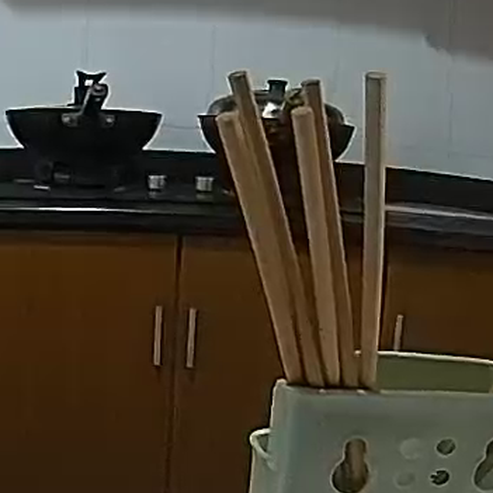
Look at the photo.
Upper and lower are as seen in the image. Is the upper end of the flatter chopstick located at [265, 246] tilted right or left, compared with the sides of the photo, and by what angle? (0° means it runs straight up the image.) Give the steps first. Ends: upper [227, 111]; lower [301, 383]
Result: Left by 15 degrees
